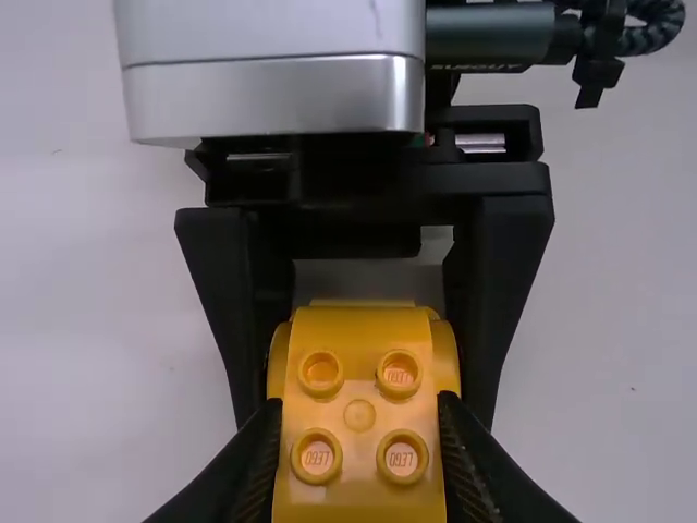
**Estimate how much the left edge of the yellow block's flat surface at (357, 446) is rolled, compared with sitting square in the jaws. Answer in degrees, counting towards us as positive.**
0

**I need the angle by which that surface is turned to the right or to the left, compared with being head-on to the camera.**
0 degrees.

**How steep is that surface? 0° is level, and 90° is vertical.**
9 degrees.

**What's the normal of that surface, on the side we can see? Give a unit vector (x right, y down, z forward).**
(-0.02, -0.45, -0.89)

